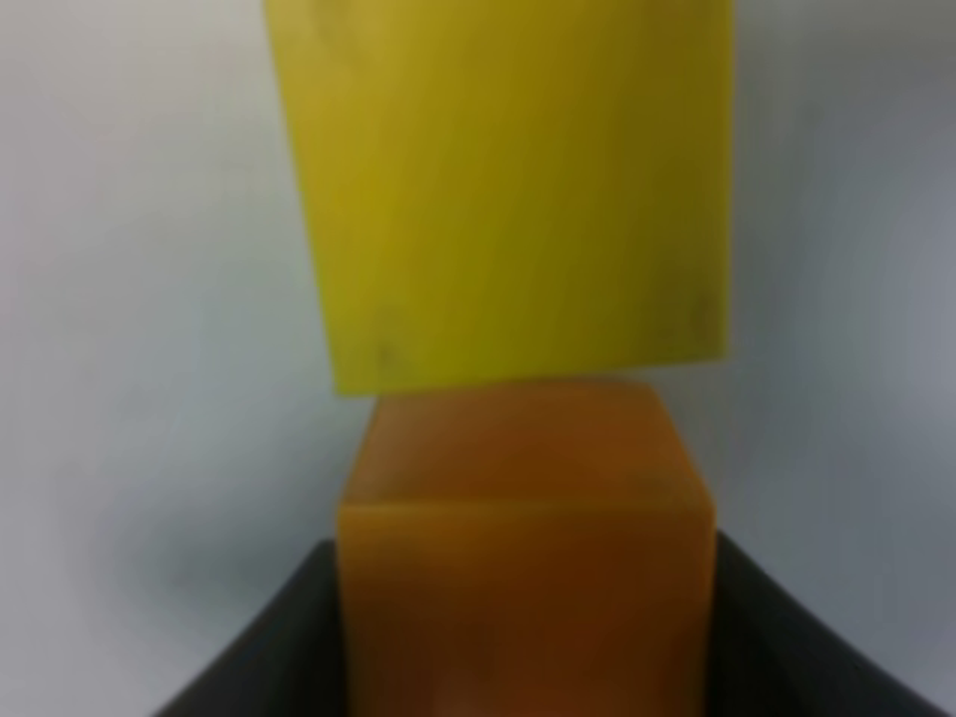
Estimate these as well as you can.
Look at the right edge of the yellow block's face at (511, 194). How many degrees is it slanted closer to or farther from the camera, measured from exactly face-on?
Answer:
3 degrees farther
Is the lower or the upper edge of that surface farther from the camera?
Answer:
lower
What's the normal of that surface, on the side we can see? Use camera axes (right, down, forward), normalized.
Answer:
(0.02, 0.32, -0.95)
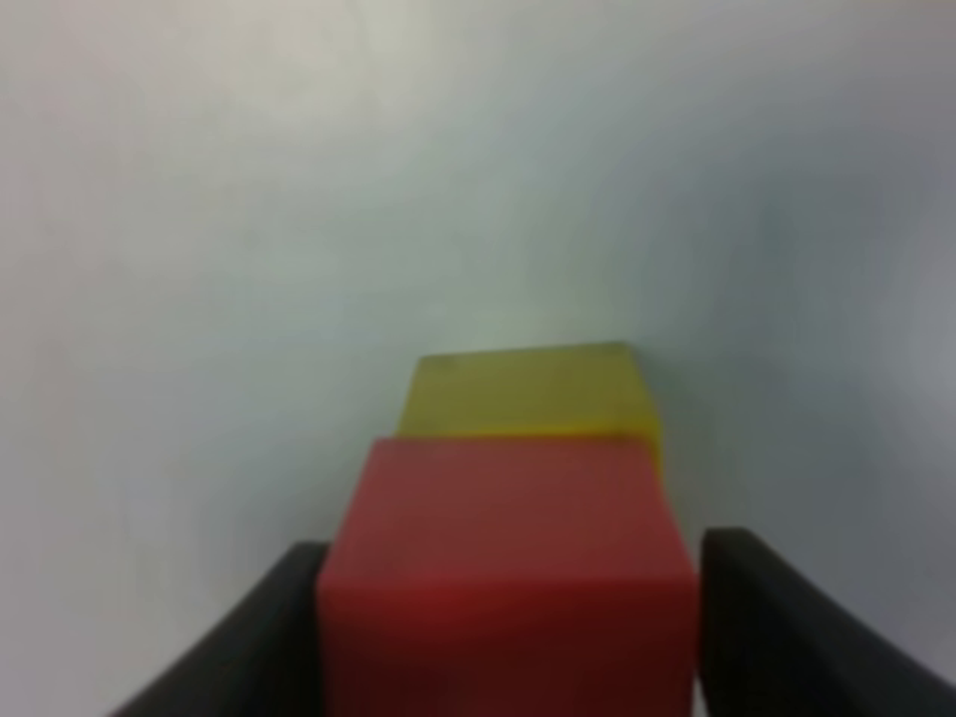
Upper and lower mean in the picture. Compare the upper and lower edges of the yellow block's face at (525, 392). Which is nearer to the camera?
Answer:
lower
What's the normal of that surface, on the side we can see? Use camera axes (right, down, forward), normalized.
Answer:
(-0.08, -0.92, -0.38)
